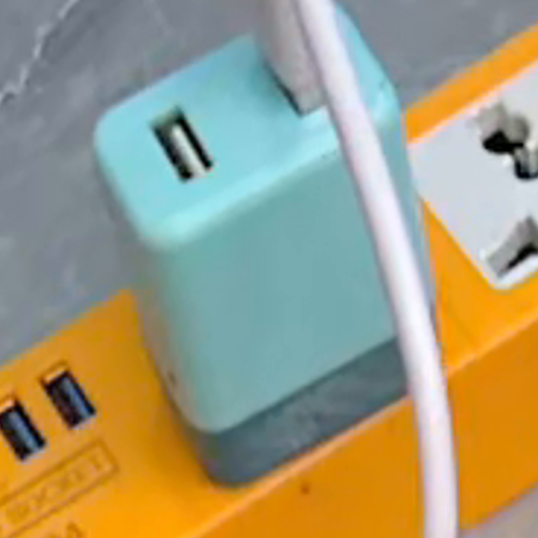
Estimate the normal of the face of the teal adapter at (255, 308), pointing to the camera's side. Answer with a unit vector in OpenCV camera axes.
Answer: [0.37, 0.56, -0.74]
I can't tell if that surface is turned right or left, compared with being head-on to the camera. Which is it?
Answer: right
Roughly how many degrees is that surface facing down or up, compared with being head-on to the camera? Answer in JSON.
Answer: {"direction": "down", "degrees": 38}
